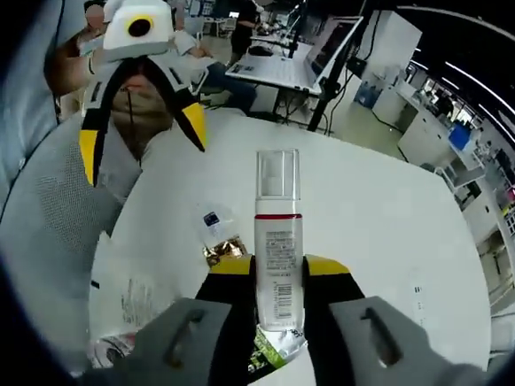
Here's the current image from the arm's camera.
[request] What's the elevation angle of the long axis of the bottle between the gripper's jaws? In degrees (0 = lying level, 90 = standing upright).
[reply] 30 degrees.
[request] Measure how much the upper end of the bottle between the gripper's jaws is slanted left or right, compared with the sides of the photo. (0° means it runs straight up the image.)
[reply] 1 degree left.
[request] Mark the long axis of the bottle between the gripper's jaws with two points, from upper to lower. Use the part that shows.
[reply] (277, 150) and (281, 330)
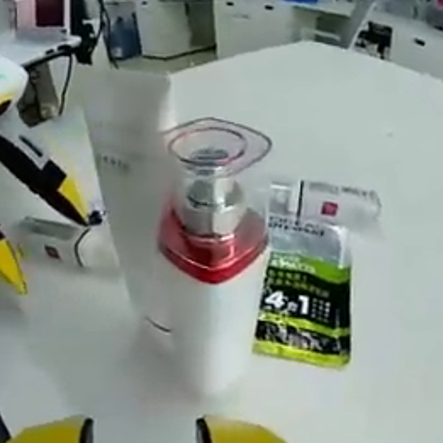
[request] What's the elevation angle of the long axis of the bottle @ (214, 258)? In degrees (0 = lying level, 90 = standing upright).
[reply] 83 degrees.
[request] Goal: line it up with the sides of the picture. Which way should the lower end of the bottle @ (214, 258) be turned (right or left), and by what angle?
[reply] 0 degrees.
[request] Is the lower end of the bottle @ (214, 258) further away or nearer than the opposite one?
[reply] Further away.
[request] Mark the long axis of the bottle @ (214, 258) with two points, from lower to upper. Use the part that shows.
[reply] (210, 396) and (212, 119)
